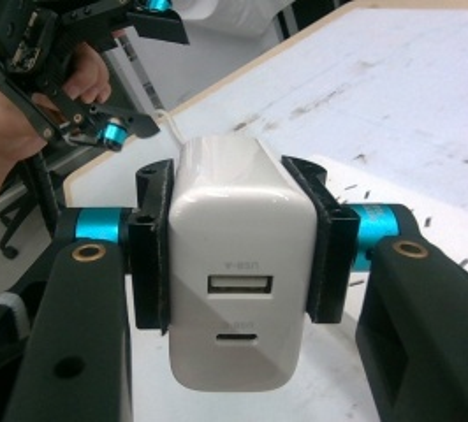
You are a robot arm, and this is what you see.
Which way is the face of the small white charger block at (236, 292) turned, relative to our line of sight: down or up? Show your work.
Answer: Normal (right, down, forward): [0.06, 0.34, -0.94]
Result: down
